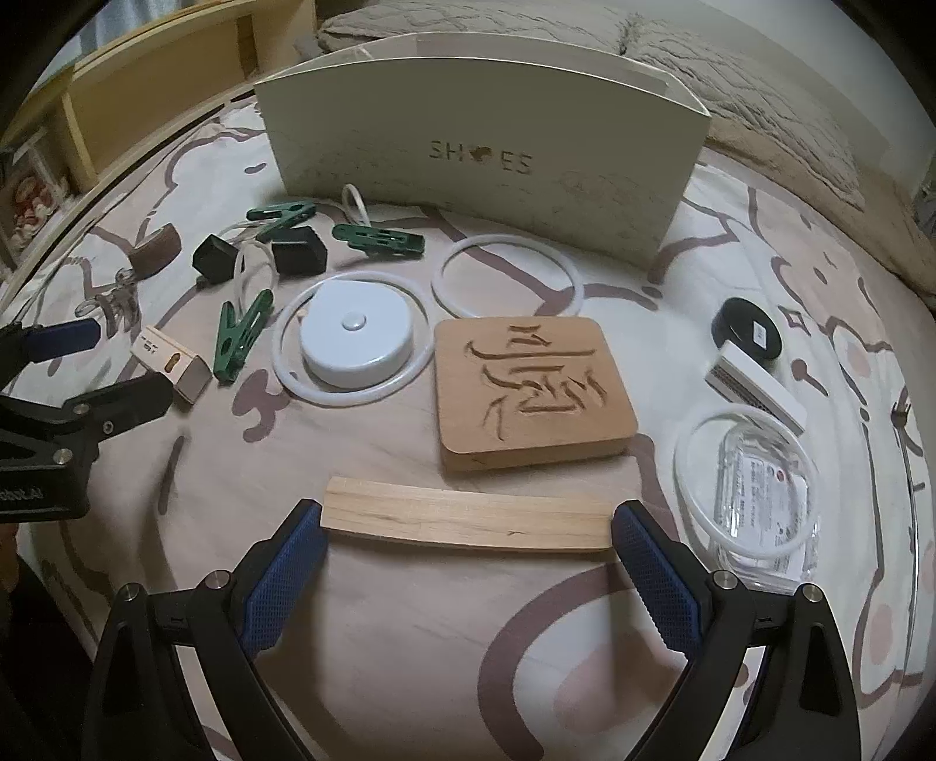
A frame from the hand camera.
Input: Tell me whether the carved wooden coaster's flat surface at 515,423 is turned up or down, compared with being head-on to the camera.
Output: up
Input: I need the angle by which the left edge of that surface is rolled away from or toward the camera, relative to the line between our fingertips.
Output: 2° toward
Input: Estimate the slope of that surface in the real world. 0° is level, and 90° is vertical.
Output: 2°
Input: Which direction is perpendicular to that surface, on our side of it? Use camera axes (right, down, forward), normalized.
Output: x=0.04, y=-0.58, z=-0.81
